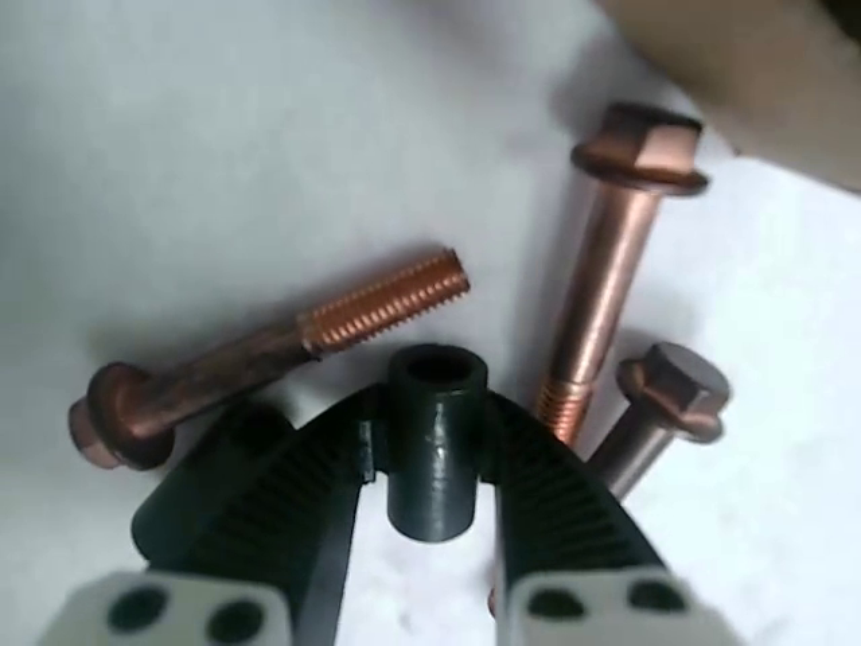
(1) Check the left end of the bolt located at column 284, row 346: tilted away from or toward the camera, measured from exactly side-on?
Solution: Away
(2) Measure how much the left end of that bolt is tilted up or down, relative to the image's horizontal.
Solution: Down by 25 degrees
